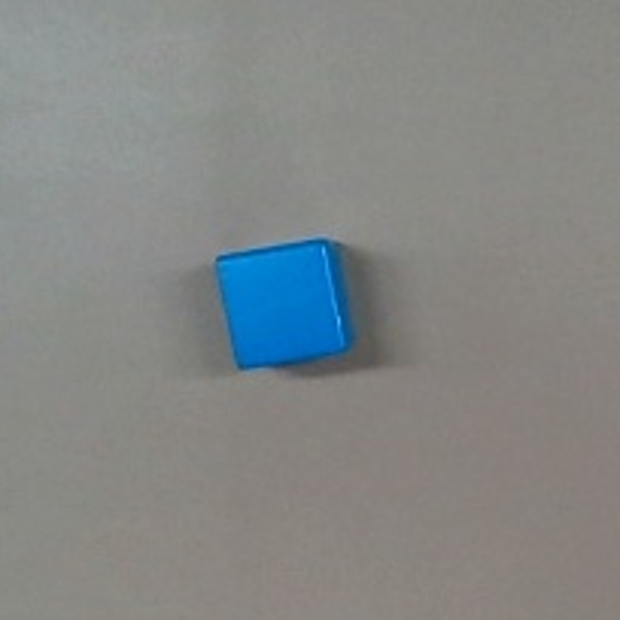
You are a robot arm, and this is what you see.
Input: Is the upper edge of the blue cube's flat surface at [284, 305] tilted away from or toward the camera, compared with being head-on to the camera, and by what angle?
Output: toward by 5°
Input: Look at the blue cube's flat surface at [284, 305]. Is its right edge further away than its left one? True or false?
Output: false
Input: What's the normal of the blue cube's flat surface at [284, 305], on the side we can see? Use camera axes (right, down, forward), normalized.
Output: x=-0.15, y=0.09, z=-0.98
